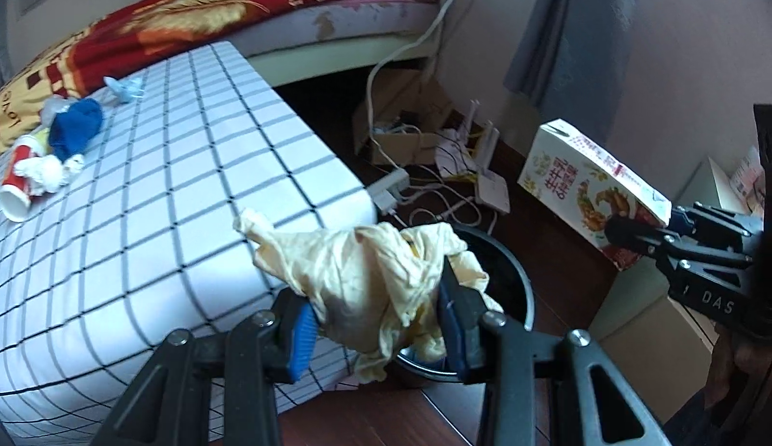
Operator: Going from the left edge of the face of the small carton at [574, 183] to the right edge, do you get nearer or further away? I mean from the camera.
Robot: Nearer.
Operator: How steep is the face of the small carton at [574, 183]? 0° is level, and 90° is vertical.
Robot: 85°.
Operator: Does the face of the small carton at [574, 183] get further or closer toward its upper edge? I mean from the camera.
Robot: Closer.
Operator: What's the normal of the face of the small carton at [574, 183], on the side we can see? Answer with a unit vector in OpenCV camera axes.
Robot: x=-0.81, y=0.37, z=-0.46
